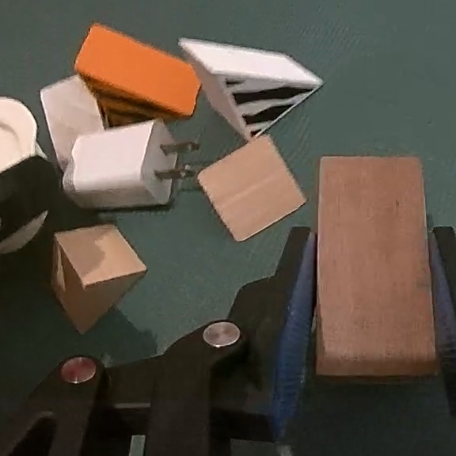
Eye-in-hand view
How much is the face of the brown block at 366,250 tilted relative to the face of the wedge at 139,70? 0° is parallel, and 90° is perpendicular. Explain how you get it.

Normal (right, down, forward): x=-0.27, y=-0.41, z=-0.87
Other normal: x=0.40, y=-0.35, z=-0.85
Result: 40 degrees

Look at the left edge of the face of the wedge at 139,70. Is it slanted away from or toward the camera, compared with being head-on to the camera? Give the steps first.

Normal (right, down, forward): x=0.40, y=-0.35, z=-0.85
Result: toward the camera

